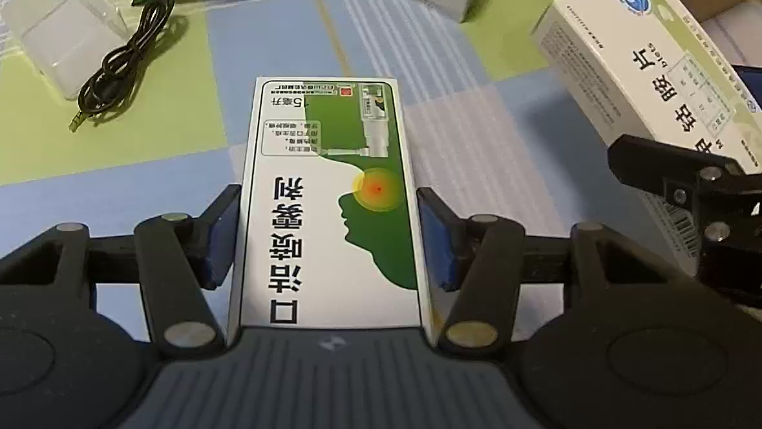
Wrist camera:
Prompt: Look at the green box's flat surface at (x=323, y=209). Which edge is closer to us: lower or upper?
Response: lower

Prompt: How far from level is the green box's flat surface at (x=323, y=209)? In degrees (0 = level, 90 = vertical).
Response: 10°

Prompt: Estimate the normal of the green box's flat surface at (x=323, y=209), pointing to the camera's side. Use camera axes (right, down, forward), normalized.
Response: x=0.11, y=-0.48, z=-0.87

